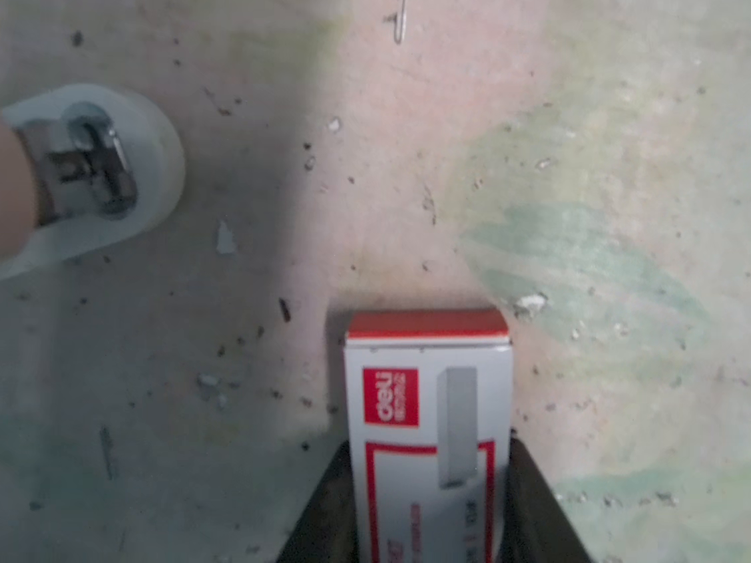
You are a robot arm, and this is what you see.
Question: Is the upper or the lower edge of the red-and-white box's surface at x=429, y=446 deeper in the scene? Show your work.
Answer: Normal (right, down, forward): (-0.09, 0.27, -0.96)
Result: lower

